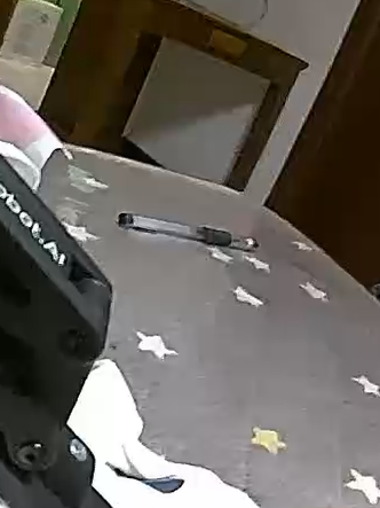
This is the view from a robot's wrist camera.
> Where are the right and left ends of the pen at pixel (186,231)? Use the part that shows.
(255,246) and (116,218)
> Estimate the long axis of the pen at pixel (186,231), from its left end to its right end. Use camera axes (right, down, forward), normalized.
[0.68, 0.11, 0.72]
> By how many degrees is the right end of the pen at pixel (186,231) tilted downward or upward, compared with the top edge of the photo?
11° down.
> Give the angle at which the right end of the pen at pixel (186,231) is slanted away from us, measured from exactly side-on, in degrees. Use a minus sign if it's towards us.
46
